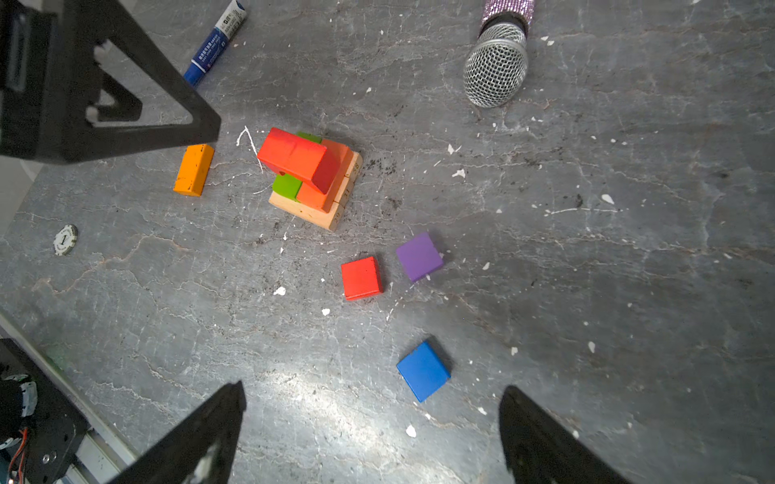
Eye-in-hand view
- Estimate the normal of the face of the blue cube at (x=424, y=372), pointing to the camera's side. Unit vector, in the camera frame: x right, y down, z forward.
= x=-0.20, y=-0.24, z=-0.95
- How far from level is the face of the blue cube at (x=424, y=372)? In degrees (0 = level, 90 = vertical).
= 1 deg.
